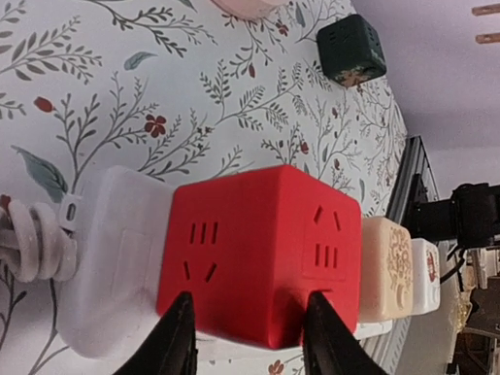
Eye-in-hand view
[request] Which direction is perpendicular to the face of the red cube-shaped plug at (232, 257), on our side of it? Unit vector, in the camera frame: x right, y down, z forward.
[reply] (-0.65, -0.28, -0.70)
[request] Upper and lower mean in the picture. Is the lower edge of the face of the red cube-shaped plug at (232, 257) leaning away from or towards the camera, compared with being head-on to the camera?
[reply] Towards
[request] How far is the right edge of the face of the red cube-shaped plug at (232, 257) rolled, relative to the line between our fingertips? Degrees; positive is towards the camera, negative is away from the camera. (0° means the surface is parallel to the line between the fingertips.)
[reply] 41
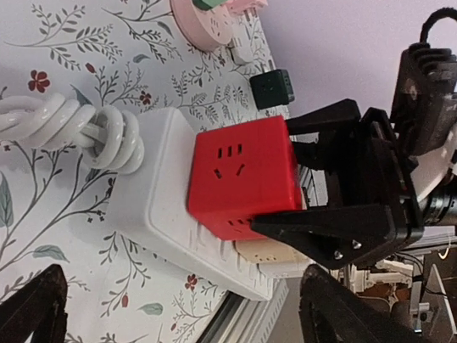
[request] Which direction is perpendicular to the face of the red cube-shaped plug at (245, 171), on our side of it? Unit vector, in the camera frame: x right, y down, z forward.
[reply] (-0.29, -0.44, -0.85)
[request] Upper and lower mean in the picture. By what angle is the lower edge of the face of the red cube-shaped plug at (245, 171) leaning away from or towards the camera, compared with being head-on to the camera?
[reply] 27° towards
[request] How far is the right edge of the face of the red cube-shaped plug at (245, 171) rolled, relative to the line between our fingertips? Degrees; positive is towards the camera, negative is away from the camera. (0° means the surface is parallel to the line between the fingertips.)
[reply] 24
